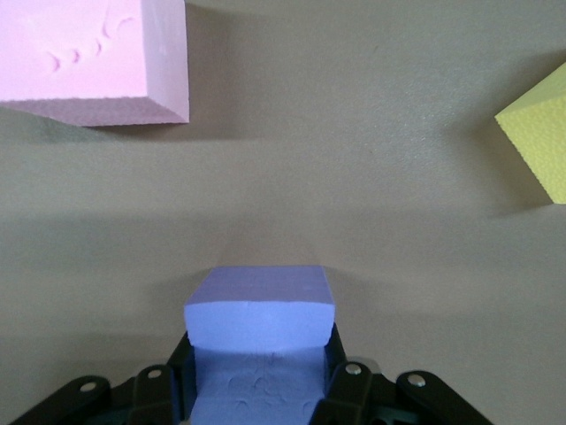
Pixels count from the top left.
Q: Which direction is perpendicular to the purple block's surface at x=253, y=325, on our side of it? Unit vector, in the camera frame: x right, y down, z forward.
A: [0.01, 0.10, -0.99]
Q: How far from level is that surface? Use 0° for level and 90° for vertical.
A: 1 degree
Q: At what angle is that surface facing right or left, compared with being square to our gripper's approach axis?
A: 0 degrees
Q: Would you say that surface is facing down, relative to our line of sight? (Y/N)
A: Y
